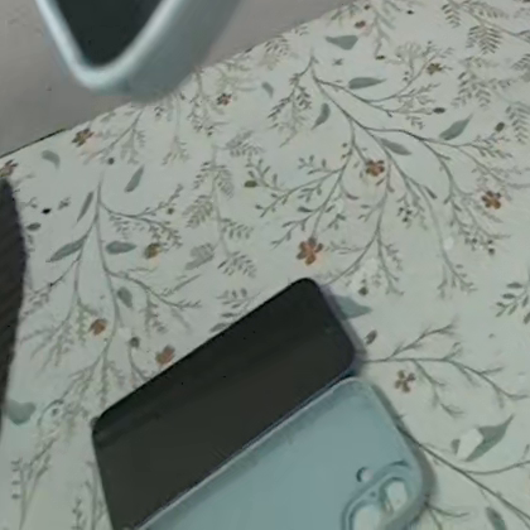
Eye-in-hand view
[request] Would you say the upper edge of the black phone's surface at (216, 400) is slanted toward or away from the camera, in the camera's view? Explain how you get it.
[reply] Normal (right, down, forward): [-0.26, -0.66, -0.71]
Result: away
